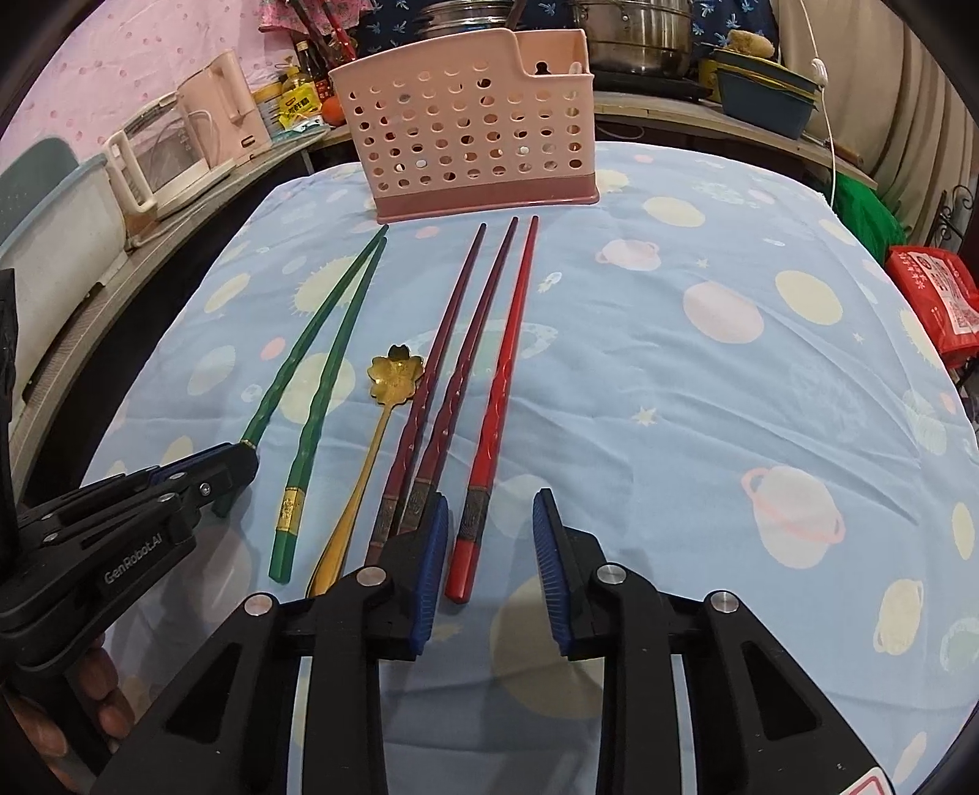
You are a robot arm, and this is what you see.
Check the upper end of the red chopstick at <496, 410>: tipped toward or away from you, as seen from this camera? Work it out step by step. Ends: upper <535, 217>; lower <456, 603>
Axis, lower to upper (right, down, forward): [0.18, -0.79, 0.58]
Result: Away from me
